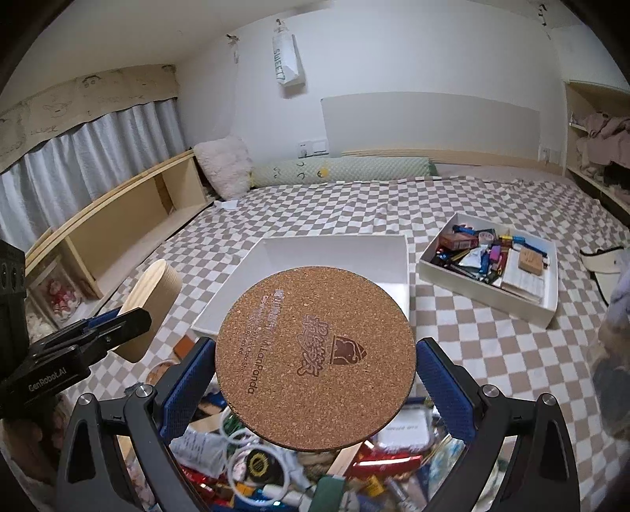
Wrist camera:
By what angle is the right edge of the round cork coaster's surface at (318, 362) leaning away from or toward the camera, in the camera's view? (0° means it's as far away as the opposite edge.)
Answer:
1° away
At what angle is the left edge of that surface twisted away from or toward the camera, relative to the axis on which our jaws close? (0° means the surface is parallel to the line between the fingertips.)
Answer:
0°
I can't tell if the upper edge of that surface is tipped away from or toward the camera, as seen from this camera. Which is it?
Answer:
away
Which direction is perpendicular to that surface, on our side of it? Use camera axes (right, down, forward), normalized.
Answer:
(0.00, -0.69, -0.72)
